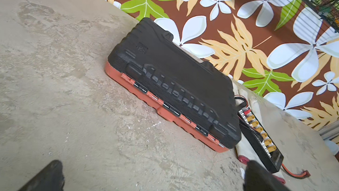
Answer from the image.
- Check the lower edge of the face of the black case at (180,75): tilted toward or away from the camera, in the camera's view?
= toward the camera
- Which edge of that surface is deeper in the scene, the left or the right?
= the right edge
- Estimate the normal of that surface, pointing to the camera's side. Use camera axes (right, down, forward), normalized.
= [0.55, -0.59, -0.59]
